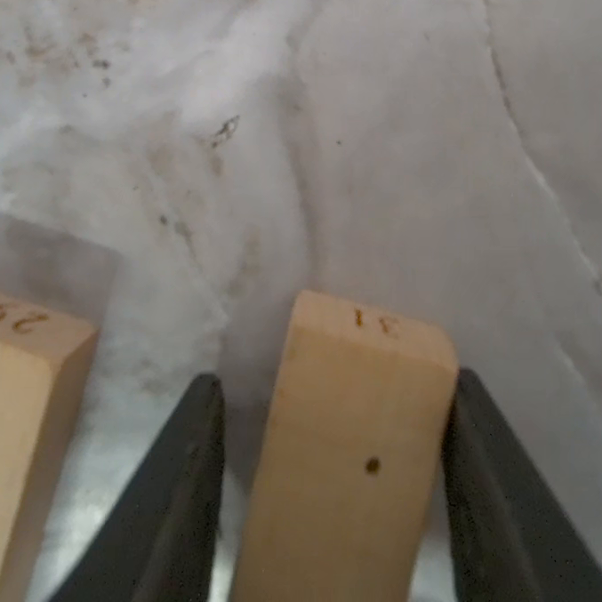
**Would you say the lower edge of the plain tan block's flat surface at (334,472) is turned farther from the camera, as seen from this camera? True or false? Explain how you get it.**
Normal (right, down, forward): (-0.06, 0.22, -0.97)
Result: True.

